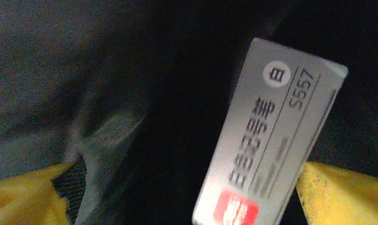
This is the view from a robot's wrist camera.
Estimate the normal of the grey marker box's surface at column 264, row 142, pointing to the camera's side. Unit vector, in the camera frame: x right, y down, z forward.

x=-0.24, y=0.16, z=-0.96

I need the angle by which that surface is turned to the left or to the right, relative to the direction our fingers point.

15° left

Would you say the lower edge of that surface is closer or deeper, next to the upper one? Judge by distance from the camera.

Deeper

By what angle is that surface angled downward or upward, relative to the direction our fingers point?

23° up

